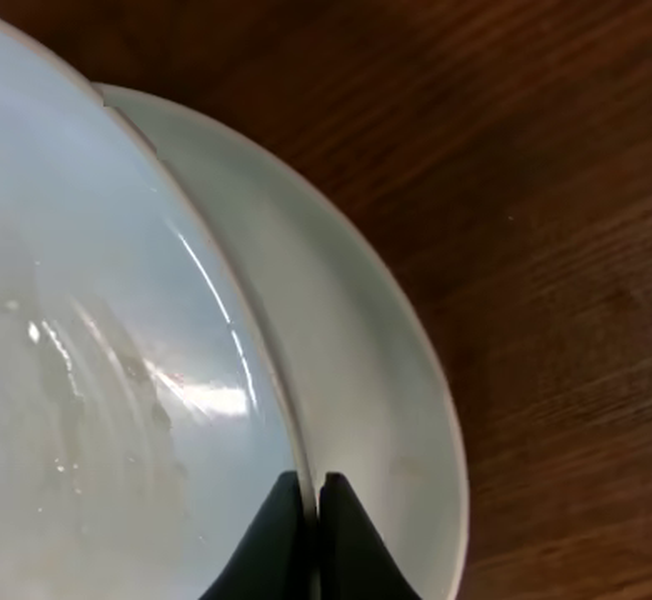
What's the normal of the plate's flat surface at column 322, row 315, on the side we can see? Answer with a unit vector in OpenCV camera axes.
x=-0.18, y=0.23, z=-0.96
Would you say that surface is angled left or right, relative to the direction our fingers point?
Left.
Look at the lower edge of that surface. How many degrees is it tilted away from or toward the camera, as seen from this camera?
Away by 15°.
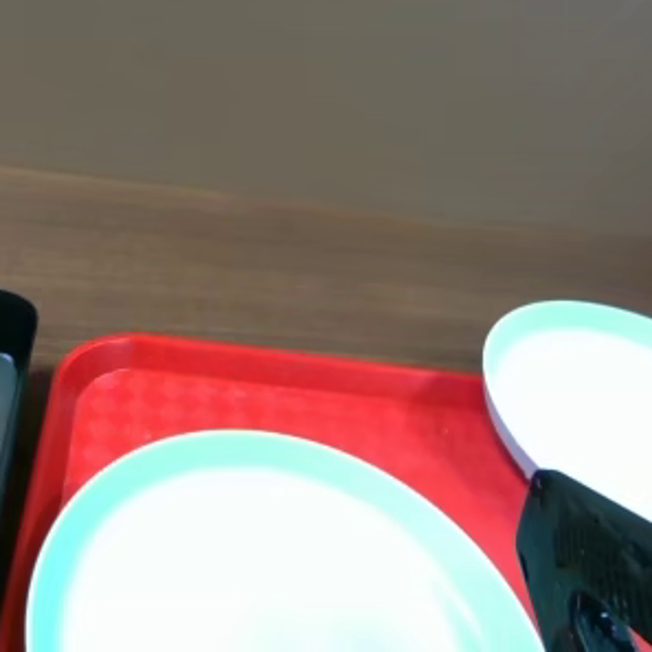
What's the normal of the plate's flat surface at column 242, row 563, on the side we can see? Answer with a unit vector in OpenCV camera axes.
x=0.28, y=-0.79, z=-0.55
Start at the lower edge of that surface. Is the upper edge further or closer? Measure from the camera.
Further.
